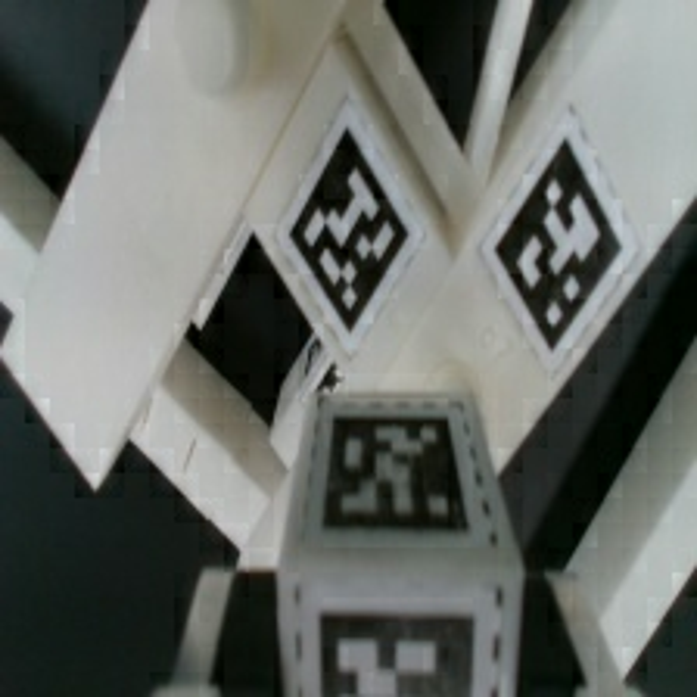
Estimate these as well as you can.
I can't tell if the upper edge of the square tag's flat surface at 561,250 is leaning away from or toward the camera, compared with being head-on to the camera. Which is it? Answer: toward
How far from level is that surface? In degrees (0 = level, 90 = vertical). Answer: 8 deg
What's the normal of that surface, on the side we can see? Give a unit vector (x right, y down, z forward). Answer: [-0.05, 0.26, -0.96]
